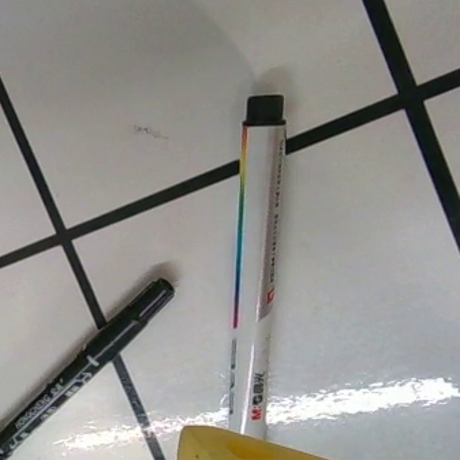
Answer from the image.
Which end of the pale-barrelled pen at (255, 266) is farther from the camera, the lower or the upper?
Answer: The lower end.
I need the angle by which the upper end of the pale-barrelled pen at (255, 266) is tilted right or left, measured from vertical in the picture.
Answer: Right by 4 deg.
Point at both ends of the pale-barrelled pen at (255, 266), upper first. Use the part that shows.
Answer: (265, 95) and (244, 435)
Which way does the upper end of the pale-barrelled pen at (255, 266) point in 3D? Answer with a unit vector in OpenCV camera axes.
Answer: [0.04, -0.97, -0.23]
